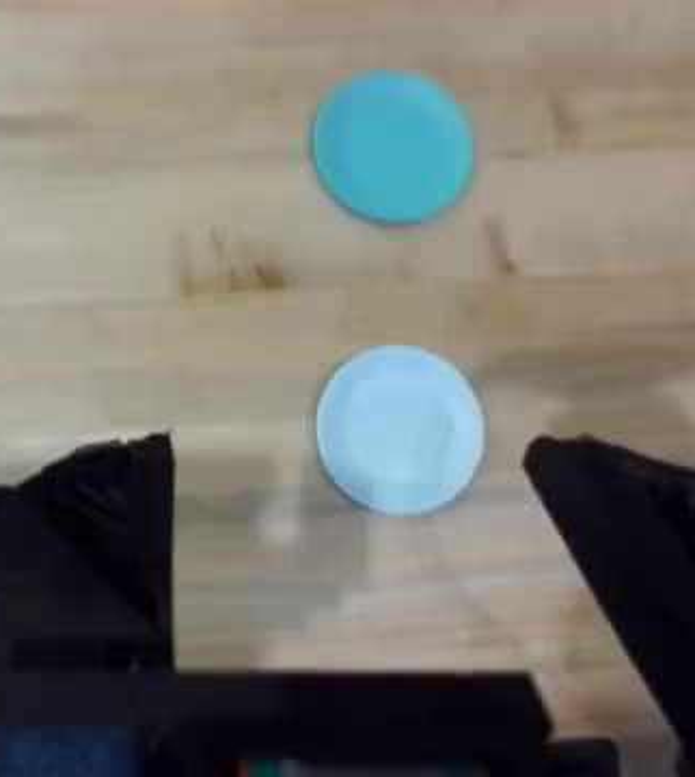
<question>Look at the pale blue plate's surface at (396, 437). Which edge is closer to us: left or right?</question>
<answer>The left edge.</answer>
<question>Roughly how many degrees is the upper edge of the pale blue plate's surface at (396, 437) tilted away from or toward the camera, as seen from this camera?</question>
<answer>Away from the camera by 4 degrees.</answer>
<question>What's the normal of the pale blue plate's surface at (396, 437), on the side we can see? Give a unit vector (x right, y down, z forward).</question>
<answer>[0.26, -0.13, -0.96]</answer>
